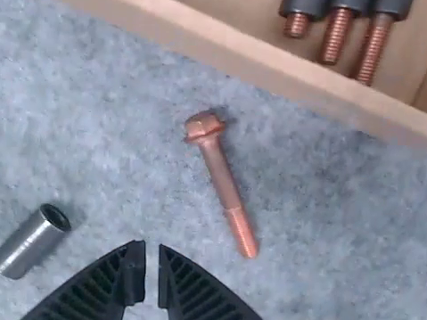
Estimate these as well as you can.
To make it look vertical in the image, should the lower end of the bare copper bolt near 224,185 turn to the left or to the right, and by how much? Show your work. Ends: lower 252,258; upper 197,113
Result: turn it 21 deg left
